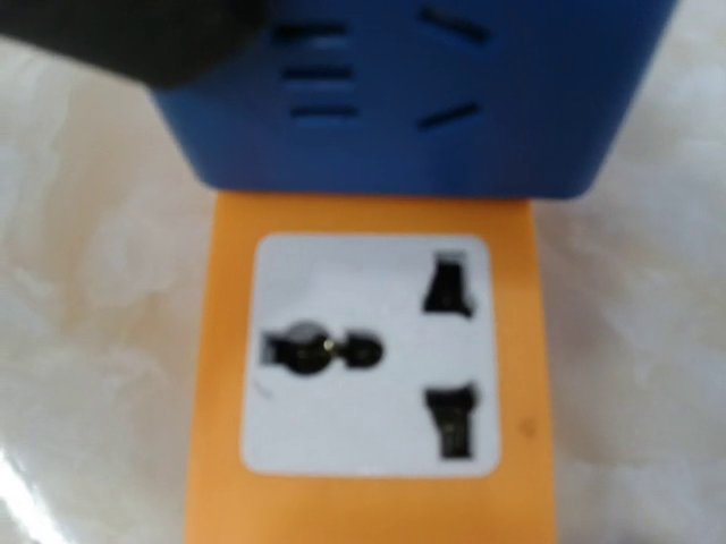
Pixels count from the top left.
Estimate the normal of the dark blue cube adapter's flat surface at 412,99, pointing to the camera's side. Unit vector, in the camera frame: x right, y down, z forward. x=-0.06, y=0.91, z=-0.41
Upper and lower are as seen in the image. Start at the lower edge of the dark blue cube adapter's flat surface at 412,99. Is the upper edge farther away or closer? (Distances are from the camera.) closer
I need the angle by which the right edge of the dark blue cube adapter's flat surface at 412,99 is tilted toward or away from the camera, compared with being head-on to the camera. toward by 1 degree
